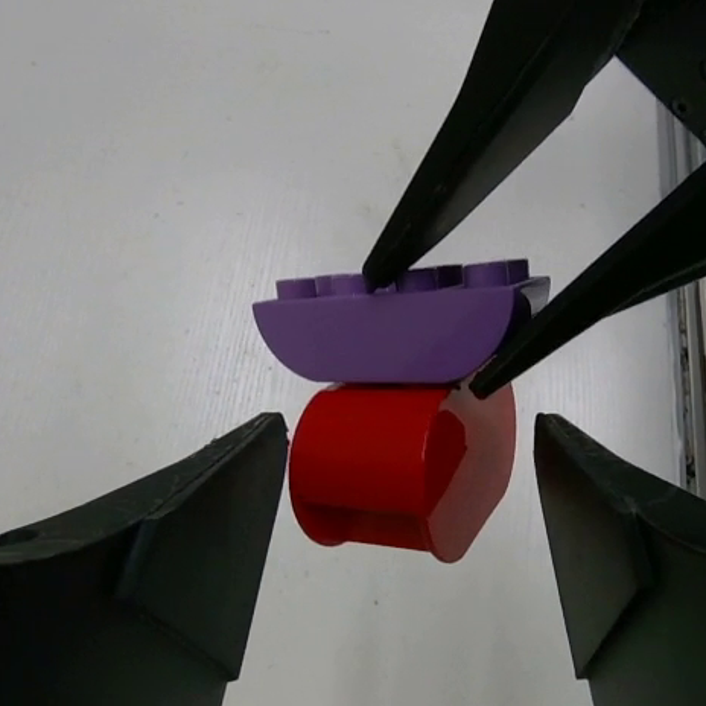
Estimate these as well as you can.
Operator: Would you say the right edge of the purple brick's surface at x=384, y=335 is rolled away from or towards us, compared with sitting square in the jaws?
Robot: Towards
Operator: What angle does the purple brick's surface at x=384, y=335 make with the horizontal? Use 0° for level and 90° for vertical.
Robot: 47°
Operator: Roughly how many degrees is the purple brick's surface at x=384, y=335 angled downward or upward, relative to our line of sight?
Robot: 11° down
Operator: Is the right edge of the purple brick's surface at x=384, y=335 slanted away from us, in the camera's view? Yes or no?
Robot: No
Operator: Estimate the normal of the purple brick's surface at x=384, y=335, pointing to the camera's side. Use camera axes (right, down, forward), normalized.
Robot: [-0.55, 0.19, -0.81]
